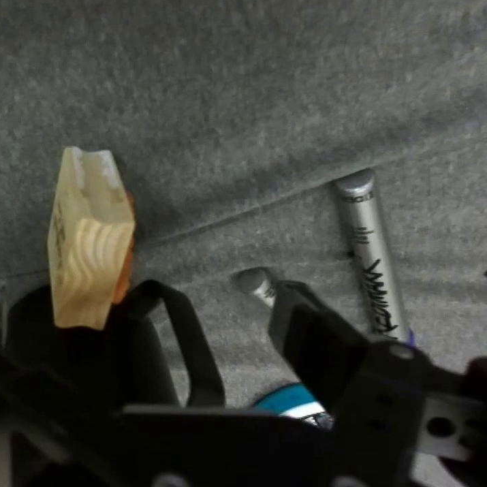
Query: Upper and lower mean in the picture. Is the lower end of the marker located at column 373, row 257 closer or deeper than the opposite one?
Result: Deeper
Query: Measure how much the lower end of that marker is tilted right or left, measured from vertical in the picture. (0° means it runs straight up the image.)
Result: 15° right
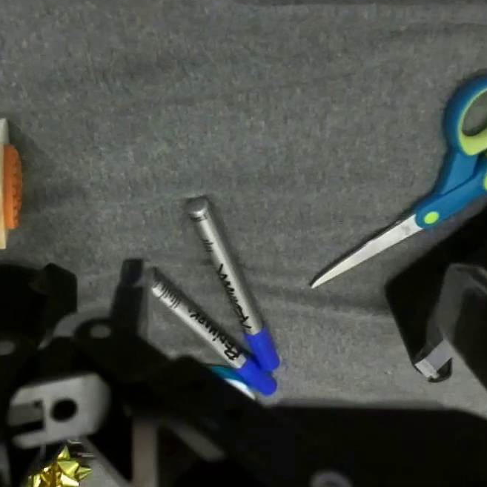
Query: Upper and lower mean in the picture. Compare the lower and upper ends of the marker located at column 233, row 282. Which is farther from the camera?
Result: Lower
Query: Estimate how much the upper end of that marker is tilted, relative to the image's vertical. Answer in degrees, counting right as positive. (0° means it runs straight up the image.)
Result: -25
